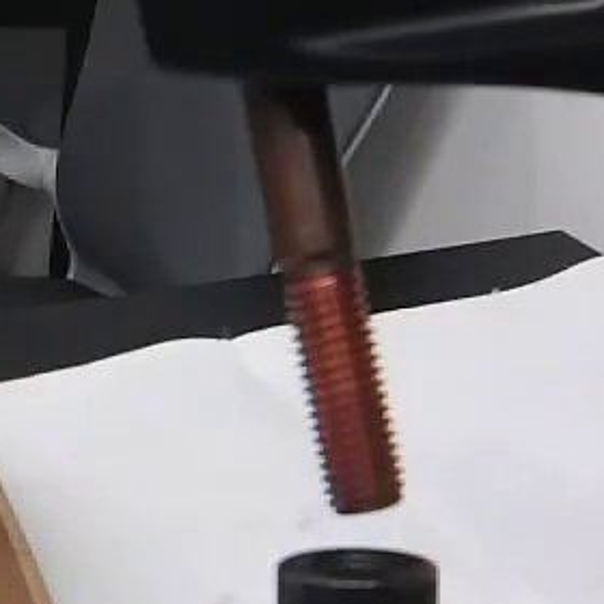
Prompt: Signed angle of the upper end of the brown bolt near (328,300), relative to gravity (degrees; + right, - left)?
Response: -27

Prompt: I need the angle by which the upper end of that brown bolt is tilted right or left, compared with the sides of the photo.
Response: Left by 12°.

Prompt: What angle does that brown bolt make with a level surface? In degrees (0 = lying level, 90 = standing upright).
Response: 55°.

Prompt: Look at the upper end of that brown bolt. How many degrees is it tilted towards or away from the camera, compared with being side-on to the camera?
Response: 0°.

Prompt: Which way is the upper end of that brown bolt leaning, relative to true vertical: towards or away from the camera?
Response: Away from the camera.

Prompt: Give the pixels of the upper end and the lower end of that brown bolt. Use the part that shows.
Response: (280,78) and (373,510)

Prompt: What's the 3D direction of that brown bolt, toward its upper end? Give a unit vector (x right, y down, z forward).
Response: (-0.21, -0.98, 0.01)

